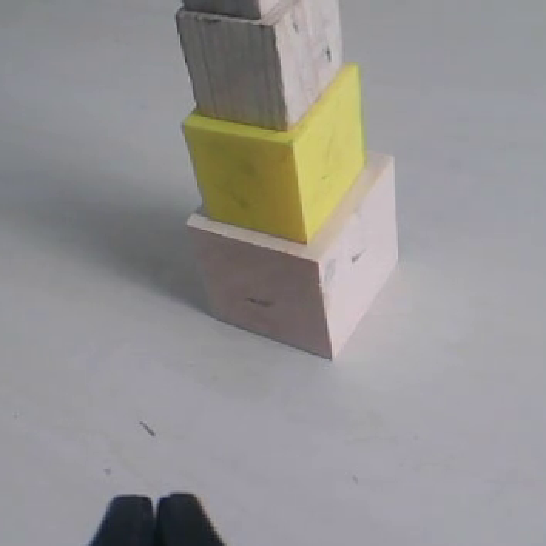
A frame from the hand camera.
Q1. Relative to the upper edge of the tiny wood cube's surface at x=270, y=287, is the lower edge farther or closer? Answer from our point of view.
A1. farther

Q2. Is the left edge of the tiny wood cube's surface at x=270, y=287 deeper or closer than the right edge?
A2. deeper

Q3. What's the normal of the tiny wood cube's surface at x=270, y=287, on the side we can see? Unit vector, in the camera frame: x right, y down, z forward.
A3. [-0.49, 0.69, -0.53]

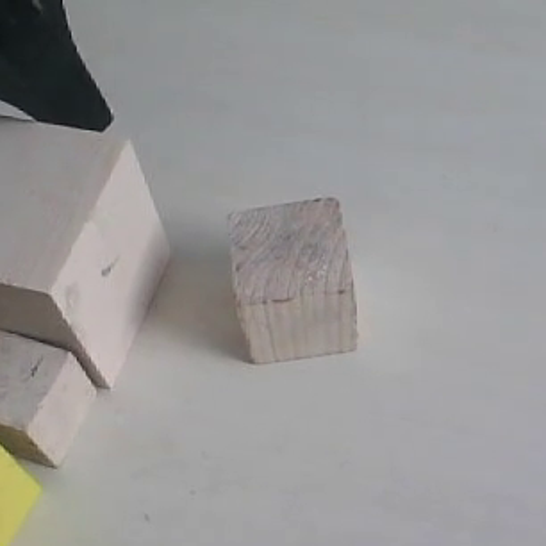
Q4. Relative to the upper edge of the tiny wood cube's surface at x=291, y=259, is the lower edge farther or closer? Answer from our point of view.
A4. closer

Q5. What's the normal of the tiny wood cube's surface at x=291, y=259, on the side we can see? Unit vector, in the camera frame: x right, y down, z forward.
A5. [-0.13, -0.57, -0.81]

